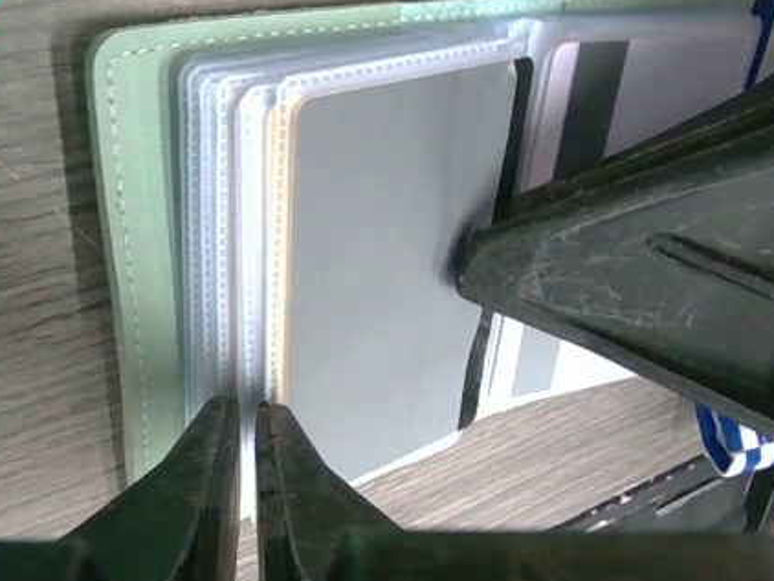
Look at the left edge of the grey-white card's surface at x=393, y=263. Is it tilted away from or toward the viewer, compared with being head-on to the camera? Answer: toward
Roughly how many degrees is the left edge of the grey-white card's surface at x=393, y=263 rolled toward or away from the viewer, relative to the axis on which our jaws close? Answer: toward by 30 deg
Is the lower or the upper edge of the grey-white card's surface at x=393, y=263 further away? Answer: lower
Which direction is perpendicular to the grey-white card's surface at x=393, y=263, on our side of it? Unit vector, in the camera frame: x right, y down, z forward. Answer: [0.62, 0.39, -0.68]
